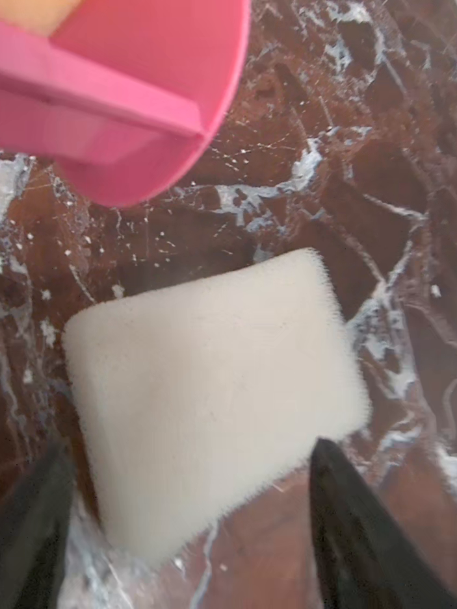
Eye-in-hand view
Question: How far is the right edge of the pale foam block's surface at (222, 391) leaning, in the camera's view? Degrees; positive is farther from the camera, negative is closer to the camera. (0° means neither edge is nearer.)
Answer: 33

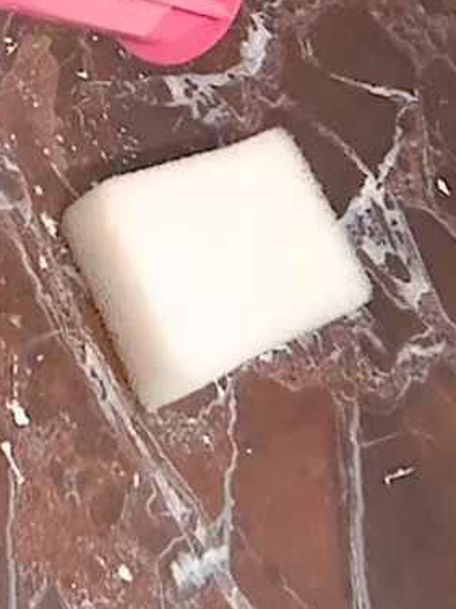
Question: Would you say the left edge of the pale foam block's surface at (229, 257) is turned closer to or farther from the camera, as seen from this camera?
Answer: closer

